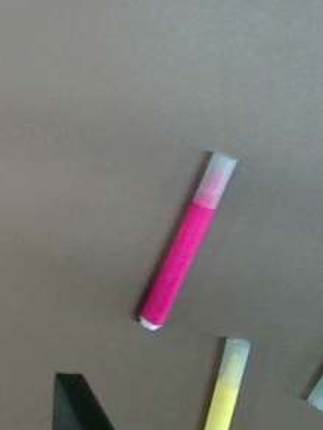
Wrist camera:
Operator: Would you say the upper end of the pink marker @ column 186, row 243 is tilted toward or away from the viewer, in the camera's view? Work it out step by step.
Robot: Ends: upper column 226, row 155; lower column 147, row 327
Axis, lower to upper (right, down, forward): x=0.38, y=-0.91, z=-0.19
Result: Toward.
